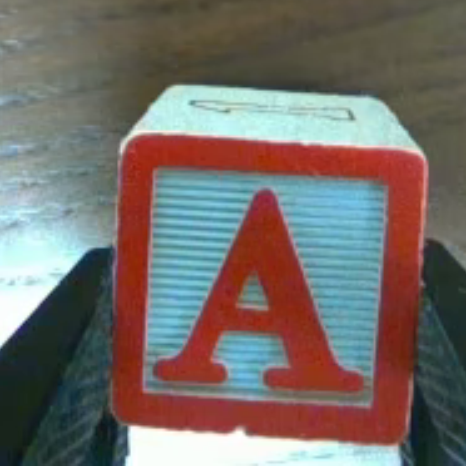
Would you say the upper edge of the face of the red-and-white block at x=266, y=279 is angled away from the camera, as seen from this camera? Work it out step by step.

Normal (right, down, forward): x=-0.02, y=0.25, z=-0.97
Result: no

